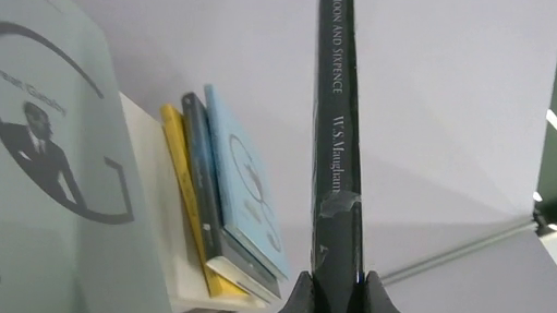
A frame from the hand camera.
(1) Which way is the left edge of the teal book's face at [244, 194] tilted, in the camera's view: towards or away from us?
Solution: towards
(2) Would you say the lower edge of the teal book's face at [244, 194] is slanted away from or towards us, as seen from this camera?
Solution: towards
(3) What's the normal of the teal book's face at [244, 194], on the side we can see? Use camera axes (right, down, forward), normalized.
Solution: [0.90, -0.39, -0.18]
